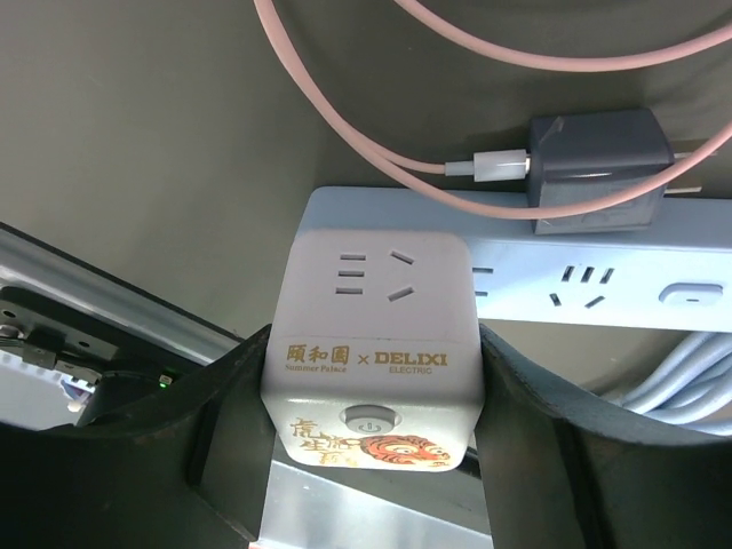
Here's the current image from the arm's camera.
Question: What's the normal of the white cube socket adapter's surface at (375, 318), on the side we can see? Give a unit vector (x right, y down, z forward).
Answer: (-0.05, -0.56, -0.82)

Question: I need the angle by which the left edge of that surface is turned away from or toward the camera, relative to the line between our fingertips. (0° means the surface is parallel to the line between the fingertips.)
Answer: 1° away

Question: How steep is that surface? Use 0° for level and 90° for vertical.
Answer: 85°

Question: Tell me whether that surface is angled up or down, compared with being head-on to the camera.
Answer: Up

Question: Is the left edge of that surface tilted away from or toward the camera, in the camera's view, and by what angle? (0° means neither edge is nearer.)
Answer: 2° away

